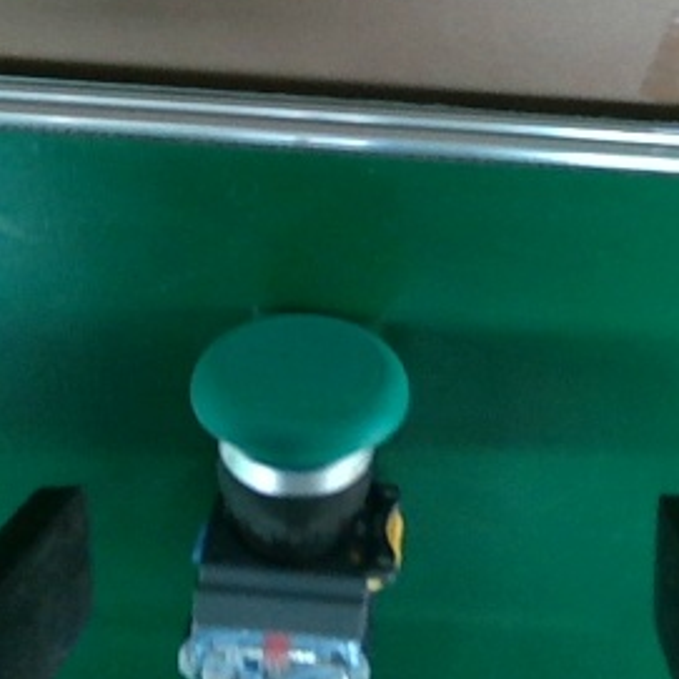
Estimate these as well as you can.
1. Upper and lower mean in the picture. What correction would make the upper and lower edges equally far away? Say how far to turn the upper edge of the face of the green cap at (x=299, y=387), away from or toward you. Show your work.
Normal (right, down, forward): (0.01, -0.67, -0.74)
Result: turn it toward me by 39°
